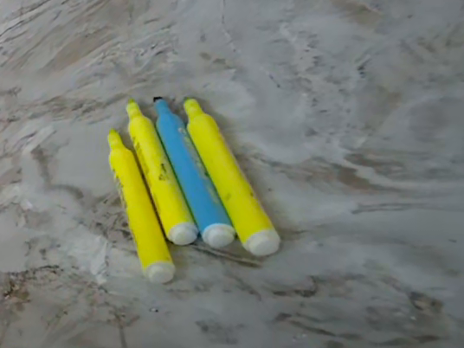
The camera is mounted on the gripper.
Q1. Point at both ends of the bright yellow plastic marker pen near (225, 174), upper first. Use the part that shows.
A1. (186, 99) and (268, 255)

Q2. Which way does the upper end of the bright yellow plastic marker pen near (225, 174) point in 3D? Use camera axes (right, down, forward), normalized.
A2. x=-0.30, y=-0.68, z=0.67

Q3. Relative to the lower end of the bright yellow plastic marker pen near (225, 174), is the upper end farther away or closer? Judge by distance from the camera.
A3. Farther away

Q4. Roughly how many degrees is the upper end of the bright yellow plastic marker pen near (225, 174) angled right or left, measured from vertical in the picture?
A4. 28 degrees left

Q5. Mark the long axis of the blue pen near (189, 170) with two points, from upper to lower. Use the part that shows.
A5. (156, 98) and (224, 246)

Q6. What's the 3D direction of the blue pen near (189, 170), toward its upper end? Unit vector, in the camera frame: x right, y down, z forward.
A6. x=-0.30, y=-0.68, z=0.67

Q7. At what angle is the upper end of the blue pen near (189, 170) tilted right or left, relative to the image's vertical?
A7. 25 degrees left

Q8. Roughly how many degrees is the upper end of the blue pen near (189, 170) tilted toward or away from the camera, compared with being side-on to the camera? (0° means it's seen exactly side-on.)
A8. 44 degrees away from the camera

